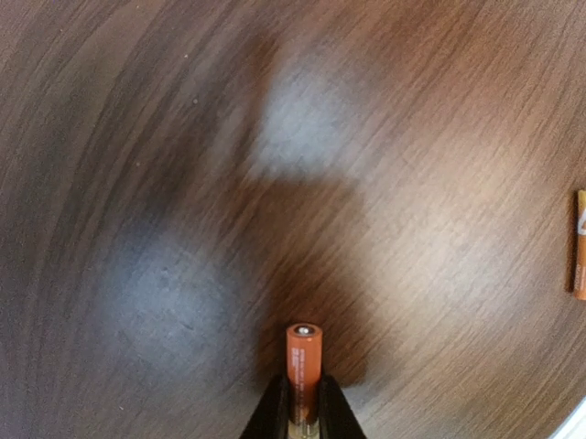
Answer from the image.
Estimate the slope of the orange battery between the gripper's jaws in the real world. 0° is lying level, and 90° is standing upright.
7 degrees
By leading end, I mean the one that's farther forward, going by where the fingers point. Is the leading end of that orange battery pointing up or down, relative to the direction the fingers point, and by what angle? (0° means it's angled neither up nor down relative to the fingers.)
67 degrees up
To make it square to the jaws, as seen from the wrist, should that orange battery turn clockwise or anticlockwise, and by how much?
turn it 1 degree anticlockwise
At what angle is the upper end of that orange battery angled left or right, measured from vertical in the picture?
2 degrees right
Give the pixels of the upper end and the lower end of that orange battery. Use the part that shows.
(305, 324) and (302, 438)
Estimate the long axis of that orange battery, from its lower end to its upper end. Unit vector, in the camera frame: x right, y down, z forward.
(0.02, -1.00, 0.01)
